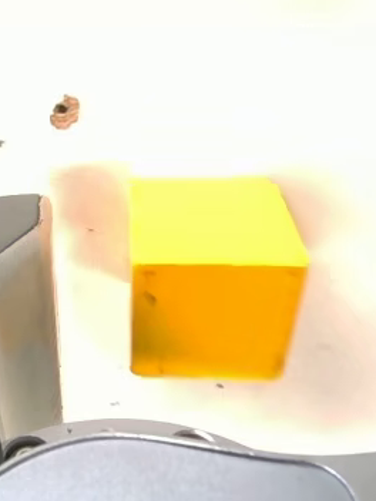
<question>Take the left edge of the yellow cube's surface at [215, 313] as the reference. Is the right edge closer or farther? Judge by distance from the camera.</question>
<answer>farther</answer>
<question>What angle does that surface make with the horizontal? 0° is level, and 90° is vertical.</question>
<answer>4 degrees</answer>
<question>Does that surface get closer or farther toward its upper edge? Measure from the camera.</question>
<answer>closer</answer>
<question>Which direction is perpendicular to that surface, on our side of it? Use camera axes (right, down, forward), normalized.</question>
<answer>x=0.11, y=0.53, z=-0.84</answer>
